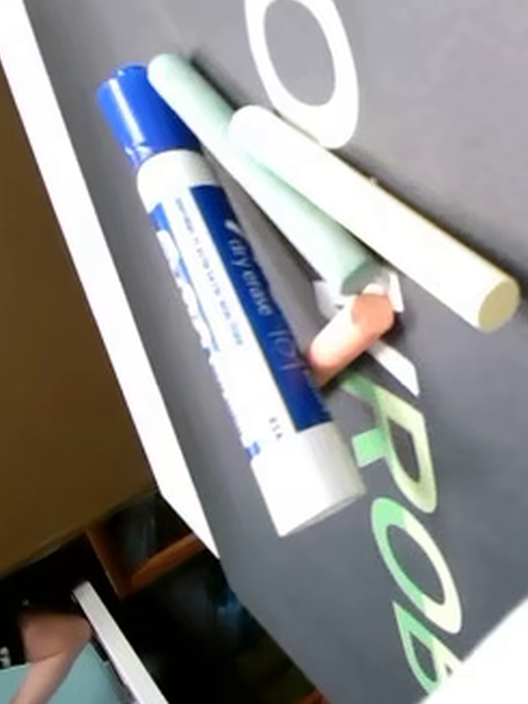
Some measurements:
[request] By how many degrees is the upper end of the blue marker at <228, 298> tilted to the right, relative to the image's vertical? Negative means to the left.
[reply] -24
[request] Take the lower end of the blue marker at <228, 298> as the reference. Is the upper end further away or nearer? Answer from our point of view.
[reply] Further away
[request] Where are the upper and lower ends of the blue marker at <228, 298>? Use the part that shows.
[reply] <125, 67> and <325, 516>
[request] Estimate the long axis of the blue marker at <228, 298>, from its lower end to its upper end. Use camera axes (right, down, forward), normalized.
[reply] x=-0.39, y=-0.87, z=0.29
